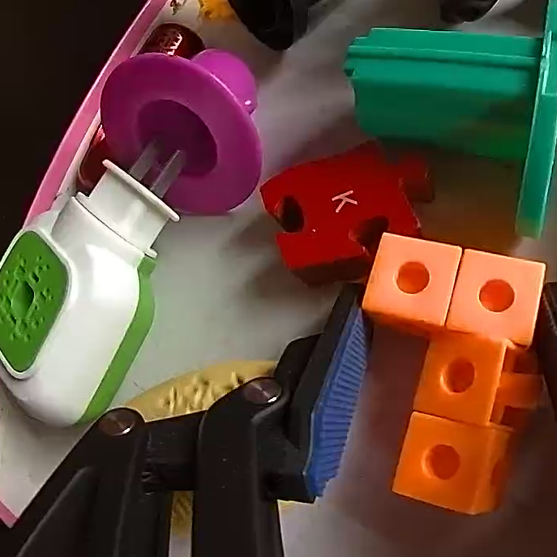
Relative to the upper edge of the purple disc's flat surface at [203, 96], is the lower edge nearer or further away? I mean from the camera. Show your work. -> Normal (right, down, forward): (-0.29, 0.73, -0.62)
Result: Further away
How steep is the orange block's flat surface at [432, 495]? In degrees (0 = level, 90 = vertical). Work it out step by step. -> Normal (right, down, forward): (-0.52, -0.25, -0.81)
Up: (-0.39, -0.29, -0.88)
Result: 9°
